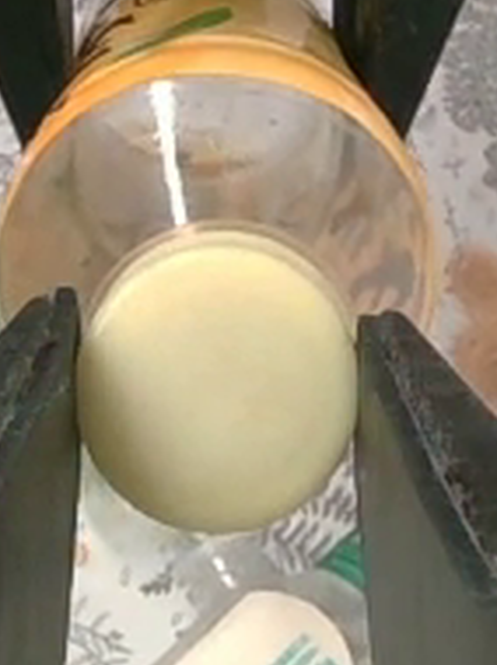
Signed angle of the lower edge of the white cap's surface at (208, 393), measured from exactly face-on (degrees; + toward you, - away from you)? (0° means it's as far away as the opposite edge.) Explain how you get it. Normal (right, down, forward): (0.01, 0.30, -0.95)
Result: -20
